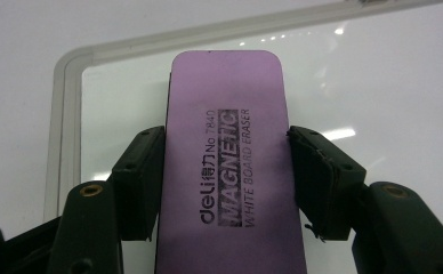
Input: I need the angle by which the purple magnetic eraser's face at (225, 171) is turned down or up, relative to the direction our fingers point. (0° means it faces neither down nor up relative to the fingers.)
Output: 41° up
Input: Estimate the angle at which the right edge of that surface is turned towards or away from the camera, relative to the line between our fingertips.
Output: 0°
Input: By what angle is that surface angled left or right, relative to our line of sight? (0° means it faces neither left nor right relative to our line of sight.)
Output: 5° right
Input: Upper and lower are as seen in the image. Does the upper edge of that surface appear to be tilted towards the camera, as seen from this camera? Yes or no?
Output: no
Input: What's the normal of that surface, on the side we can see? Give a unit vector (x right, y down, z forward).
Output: (0.07, -0.39, -0.92)
